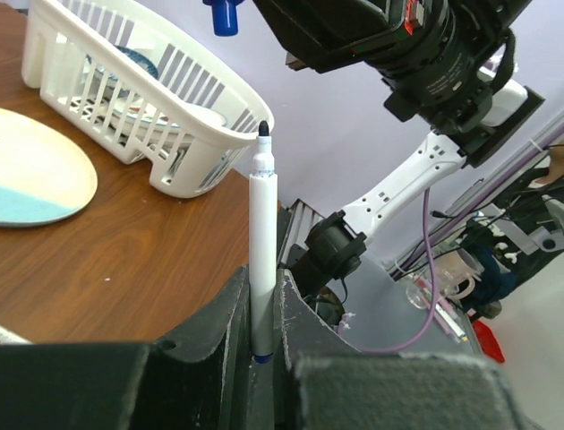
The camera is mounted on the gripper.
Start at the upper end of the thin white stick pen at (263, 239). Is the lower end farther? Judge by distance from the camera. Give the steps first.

Ends: lower (260, 362); upper (265, 121)
Axis, upper to lower (right, down, forward): (-0.03, 0.97, 0.23)
Result: yes

